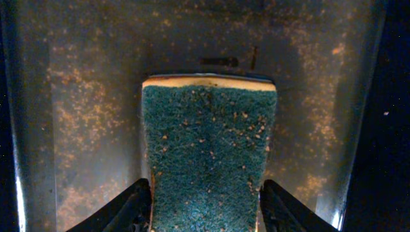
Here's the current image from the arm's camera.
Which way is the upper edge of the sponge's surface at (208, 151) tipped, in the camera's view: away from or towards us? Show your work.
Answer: Normal (right, down, forward): (0.01, 0.16, -0.99)
Result: Towards
